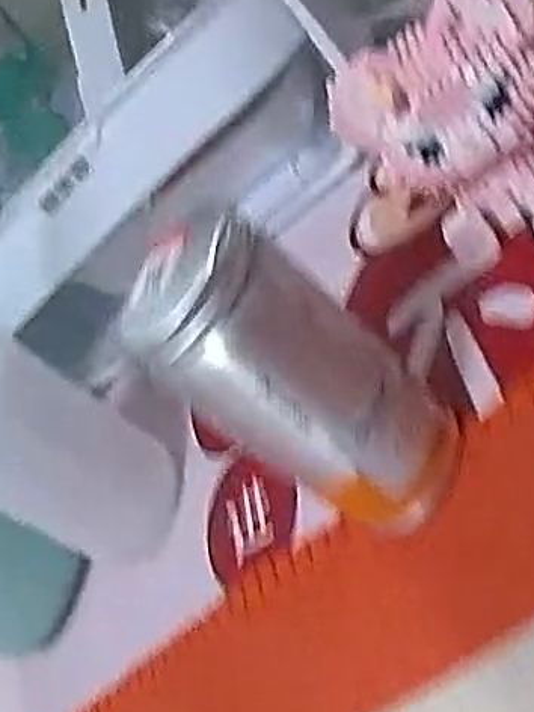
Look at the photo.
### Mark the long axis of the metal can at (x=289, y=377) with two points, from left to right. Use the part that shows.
(x=154, y=243) and (x=435, y=503)

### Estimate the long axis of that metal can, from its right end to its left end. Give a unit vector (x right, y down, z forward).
(-0.70, -0.59, -0.40)

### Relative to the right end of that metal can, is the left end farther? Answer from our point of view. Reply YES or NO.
NO

